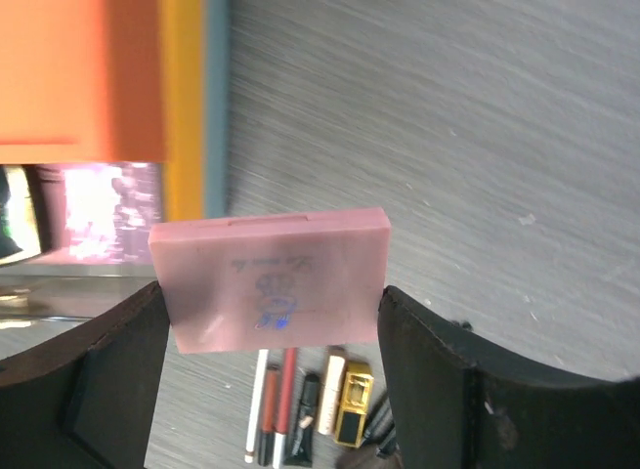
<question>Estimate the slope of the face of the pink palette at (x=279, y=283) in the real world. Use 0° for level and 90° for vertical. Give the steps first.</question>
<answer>Normal (right, down, forward): [0.08, 0.51, -0.86]
Up: [0.00, 0.15, -0.99]
Result: 23 degrees</answer>
